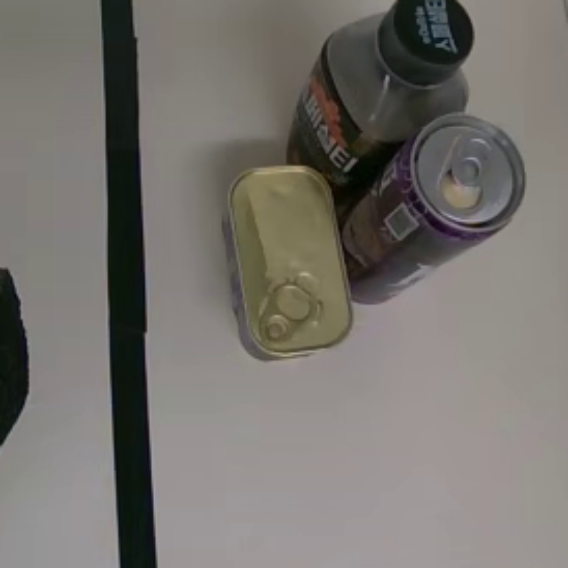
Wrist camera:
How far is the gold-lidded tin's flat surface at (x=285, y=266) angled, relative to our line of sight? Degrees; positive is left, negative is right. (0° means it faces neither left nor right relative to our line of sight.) -9
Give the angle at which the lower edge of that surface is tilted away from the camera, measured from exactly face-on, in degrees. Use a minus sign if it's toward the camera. -13
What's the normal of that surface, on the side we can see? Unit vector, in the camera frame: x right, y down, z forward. [0.15, -0.19, -0.97]
